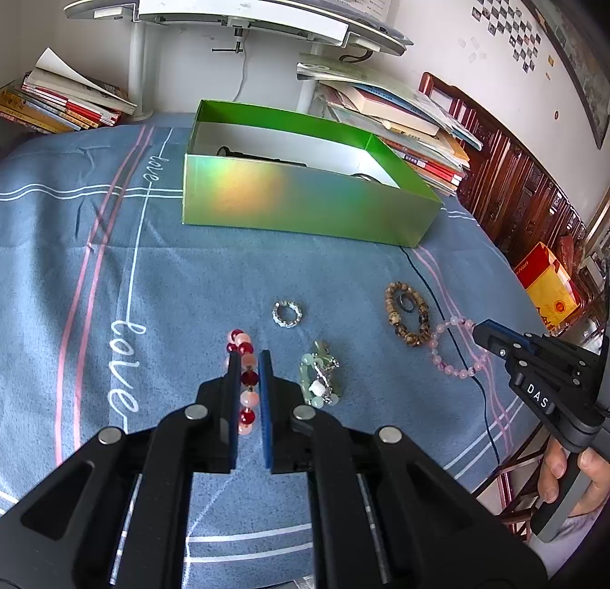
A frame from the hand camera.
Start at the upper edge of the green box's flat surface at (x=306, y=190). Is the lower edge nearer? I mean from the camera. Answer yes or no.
No
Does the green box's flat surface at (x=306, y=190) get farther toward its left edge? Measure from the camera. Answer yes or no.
No
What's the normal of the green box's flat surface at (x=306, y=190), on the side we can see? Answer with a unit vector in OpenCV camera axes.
x=0.20, y=0.80, z=-0.56
